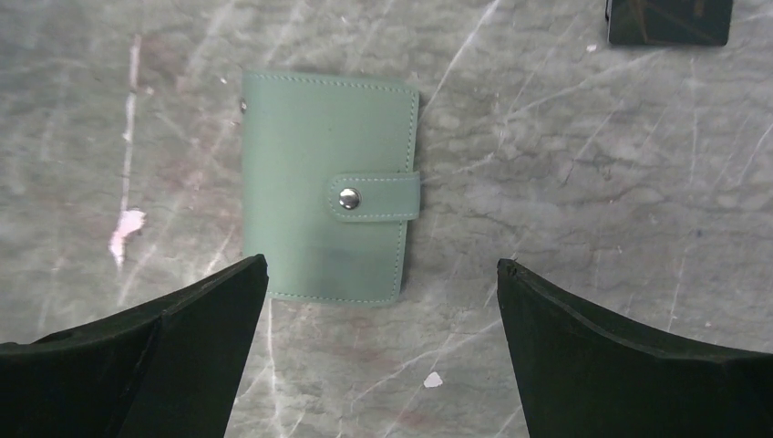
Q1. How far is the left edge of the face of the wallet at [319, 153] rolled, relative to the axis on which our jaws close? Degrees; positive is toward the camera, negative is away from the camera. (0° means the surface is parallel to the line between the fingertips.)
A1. 6

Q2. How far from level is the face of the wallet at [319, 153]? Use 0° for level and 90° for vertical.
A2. 7°

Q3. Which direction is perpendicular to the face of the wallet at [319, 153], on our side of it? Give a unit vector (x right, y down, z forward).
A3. x=0.08, y=0.13, z=-0.99

